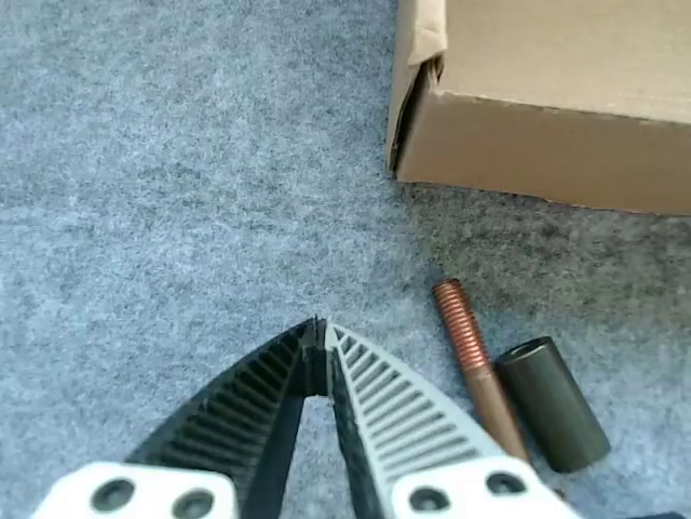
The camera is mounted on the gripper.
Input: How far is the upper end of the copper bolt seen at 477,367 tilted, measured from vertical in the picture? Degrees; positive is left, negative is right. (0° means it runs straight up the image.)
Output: 21
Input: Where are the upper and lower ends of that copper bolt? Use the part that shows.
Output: 444,281 and 515,465
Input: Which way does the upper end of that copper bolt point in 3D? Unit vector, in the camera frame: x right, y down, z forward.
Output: [-0.32, -0.93, 0.20]
